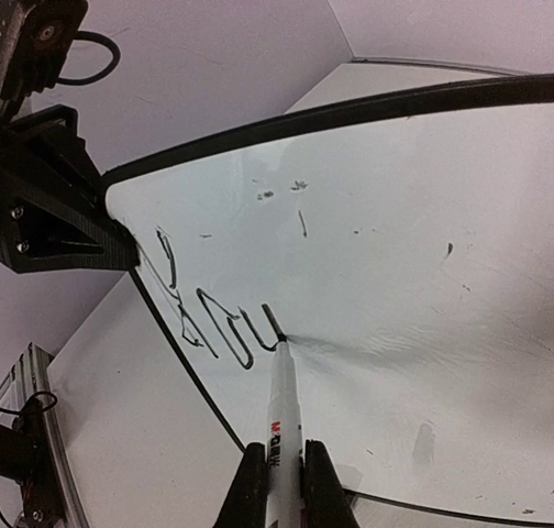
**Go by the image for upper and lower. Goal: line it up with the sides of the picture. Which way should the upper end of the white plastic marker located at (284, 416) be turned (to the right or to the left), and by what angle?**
turn it 1 degree right

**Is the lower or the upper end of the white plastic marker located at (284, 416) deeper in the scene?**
upper

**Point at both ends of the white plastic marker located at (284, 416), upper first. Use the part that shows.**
(282, 306) and (286, 527)

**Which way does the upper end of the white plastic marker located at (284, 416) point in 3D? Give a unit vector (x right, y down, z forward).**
(0.01, -0.39, 0.92)

